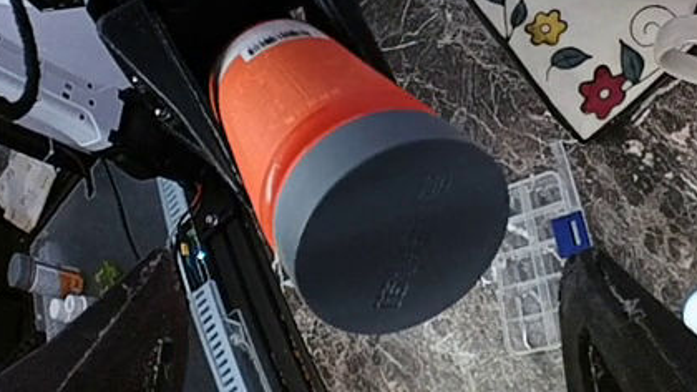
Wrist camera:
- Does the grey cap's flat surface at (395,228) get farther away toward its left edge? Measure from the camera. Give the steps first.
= Normal (right, down, forward): (0.33, 0.47, -0.82)
Result: No.
